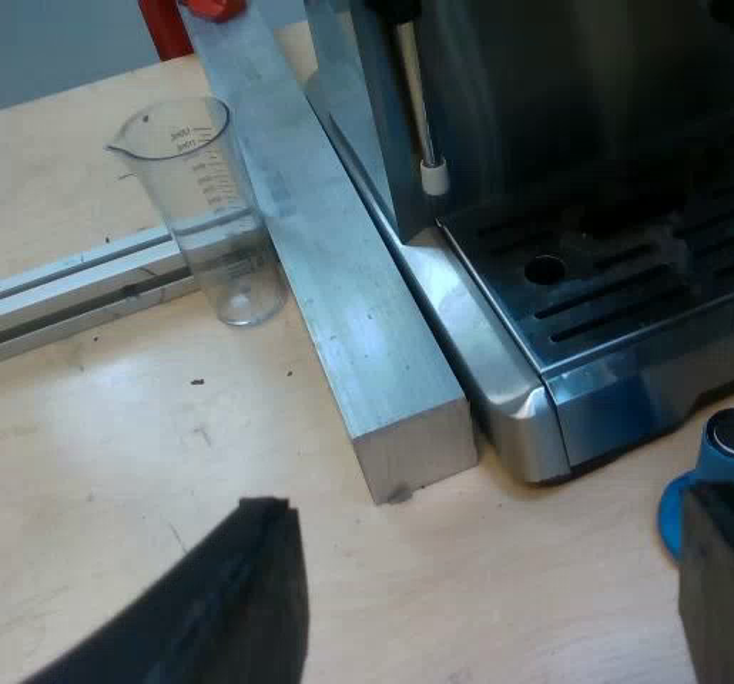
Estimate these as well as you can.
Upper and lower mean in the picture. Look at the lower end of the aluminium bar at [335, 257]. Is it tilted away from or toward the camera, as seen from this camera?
Toward the camera.

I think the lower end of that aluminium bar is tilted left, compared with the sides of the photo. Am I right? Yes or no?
No.

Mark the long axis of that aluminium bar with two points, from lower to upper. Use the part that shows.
[439, 481] and [217, 4]

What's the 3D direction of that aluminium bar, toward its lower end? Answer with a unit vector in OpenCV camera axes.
x=0.30, y=0.66, z=-0.69

